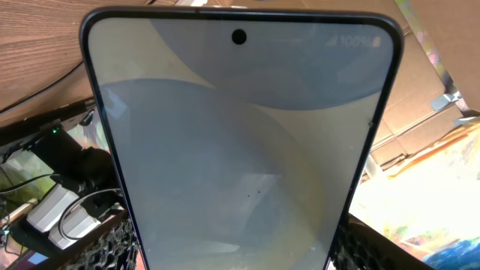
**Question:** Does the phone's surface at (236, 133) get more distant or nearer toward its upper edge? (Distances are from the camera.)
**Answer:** Nearer

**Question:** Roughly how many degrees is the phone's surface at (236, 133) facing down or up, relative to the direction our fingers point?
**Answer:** 1 deg down

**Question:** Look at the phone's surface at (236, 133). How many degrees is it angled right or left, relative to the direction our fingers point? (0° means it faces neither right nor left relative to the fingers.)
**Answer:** 2 deg left

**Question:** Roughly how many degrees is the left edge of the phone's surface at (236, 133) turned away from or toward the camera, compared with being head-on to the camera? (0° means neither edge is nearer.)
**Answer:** 3 deg away

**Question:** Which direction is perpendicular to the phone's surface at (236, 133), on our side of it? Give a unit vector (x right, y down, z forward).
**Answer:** x=-0.03, y=0.46, z=-0.89

